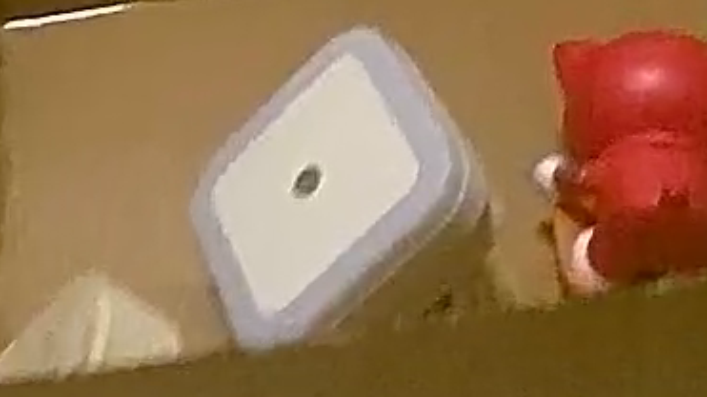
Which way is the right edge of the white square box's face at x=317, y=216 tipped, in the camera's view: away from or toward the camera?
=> toward
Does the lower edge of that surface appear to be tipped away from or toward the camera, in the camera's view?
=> toward
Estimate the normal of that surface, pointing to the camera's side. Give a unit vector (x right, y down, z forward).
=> x=-0.62, y=-0.44, z=-0.65
